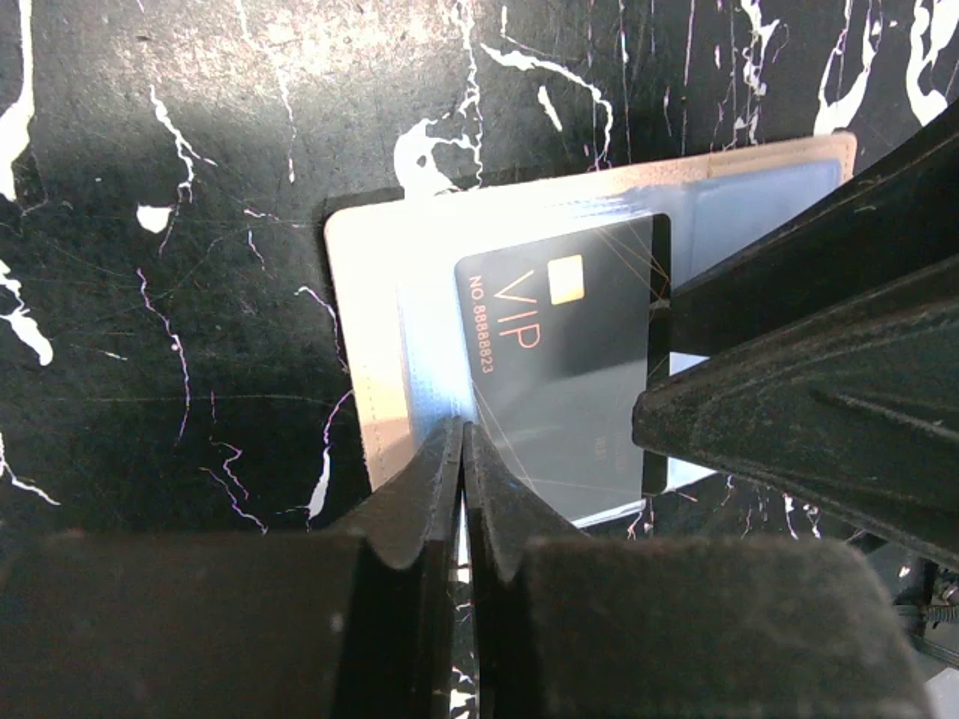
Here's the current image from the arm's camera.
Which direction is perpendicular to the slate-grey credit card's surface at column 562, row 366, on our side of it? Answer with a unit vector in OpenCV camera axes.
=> x=0.36, y=0.32, z=-0.88
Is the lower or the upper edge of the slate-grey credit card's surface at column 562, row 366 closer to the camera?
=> upper
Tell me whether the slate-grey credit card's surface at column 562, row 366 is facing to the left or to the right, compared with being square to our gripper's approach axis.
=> right
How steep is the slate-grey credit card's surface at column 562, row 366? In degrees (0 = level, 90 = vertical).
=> 3 deg
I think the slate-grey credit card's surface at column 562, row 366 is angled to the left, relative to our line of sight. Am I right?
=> no
